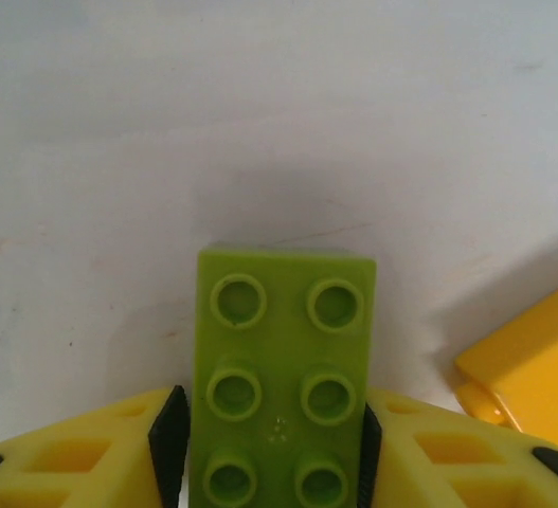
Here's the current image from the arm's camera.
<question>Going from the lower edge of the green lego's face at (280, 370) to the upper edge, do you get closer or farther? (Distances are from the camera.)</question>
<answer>closer</answer>
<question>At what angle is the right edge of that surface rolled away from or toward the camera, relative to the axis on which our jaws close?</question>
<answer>1° away from the camera</answer>
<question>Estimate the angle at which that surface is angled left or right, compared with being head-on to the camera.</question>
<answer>3° right</answer>
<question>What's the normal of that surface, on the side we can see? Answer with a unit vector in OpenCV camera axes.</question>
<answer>[0.05, 0.09, -1.00]</answer>
